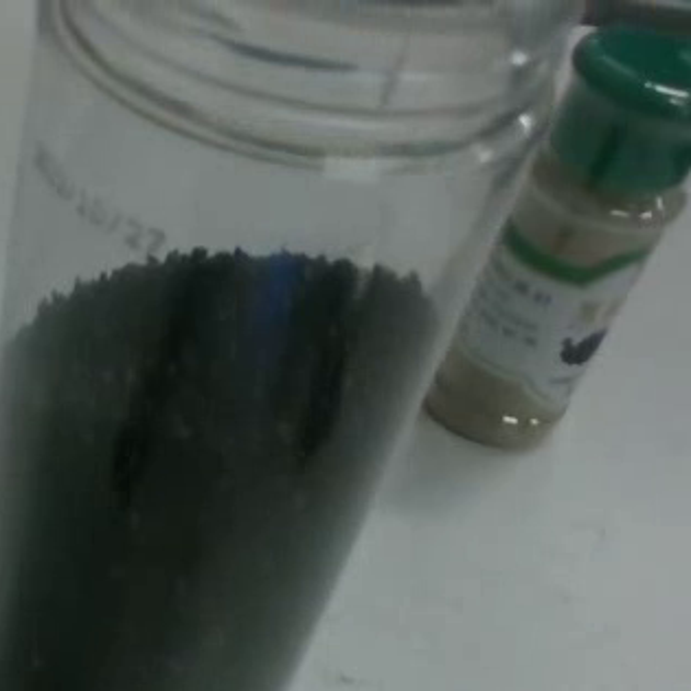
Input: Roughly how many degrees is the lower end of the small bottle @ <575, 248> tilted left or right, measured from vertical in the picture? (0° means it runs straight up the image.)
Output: 24 deg left
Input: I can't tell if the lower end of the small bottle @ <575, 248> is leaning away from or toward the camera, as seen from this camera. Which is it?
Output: away from the camera
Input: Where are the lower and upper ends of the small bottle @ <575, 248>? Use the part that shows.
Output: <486, 443> and <669, 34>
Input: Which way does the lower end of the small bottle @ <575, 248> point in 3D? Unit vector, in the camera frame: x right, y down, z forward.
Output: (-0.24, 0.80, 0.56)
